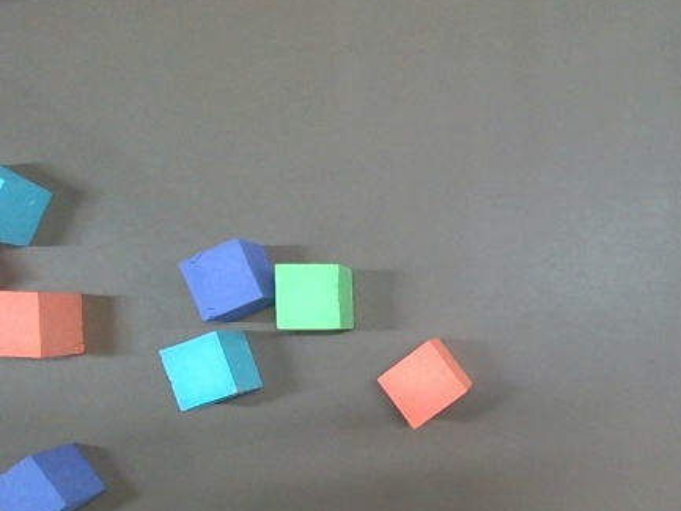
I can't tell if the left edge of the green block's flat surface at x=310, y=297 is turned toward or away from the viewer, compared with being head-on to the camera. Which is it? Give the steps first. Normal (right, down, forward): x=-0.27, y=-0.09, z=-0.96
Result: Away from the viewer
